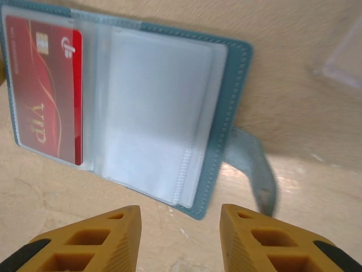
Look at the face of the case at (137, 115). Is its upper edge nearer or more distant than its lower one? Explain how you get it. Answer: Normal (right, down, forward): x=-0.26, y=0.28, z=-0.92
Result: Nearer.
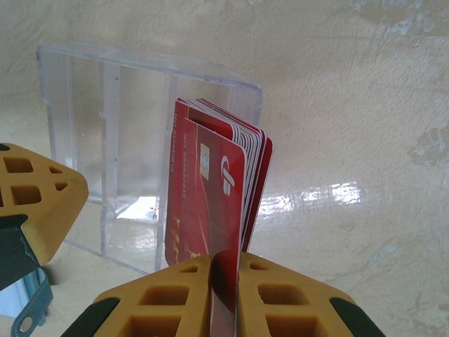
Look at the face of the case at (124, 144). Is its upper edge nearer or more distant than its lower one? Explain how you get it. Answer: Normal (right, down, forward): x=-0.13, y=0.36, z=-0.92
Result: Nearer.
